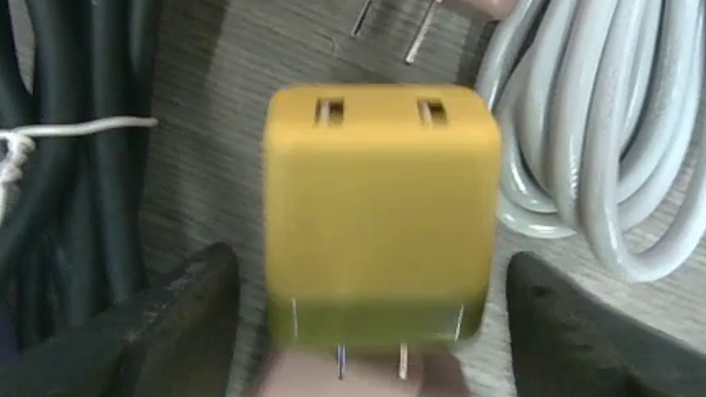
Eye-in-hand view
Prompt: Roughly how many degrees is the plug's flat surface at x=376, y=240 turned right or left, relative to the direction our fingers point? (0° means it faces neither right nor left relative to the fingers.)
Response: 4° right

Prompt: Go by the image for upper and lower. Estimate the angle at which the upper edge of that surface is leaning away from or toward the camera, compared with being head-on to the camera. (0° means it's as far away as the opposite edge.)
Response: 24° toward

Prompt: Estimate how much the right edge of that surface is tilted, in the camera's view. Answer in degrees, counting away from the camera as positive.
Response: 4

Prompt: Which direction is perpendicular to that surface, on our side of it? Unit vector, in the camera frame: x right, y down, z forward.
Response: (0.03, 0.36, -0.93)

